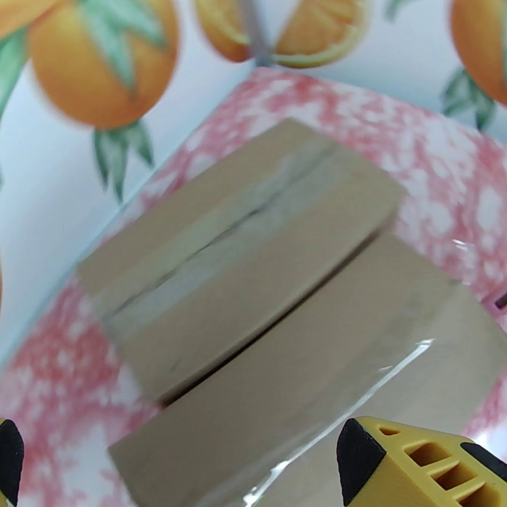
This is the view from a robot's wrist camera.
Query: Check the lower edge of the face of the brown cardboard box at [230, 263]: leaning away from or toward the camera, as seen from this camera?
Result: toward
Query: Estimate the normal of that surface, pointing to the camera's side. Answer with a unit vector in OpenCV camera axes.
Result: (-0.10, -0.51, -0.85)
